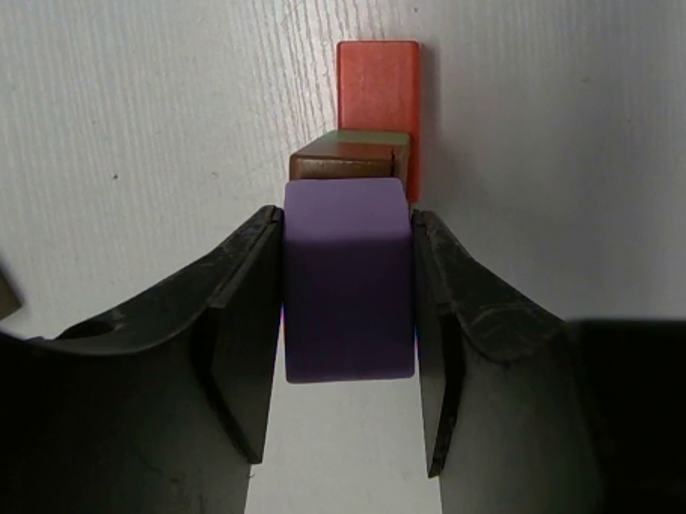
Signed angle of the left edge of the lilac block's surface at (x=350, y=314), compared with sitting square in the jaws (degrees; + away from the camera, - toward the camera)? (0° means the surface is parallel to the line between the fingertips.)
-6
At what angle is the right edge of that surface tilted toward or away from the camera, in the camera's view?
away from the camera by 4 deg
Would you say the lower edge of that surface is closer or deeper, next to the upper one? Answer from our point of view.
deeper
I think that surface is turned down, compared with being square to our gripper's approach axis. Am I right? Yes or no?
no
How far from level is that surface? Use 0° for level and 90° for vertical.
12 deg
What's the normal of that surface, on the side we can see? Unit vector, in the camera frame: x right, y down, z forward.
[0.04, 0.35, -0.94]
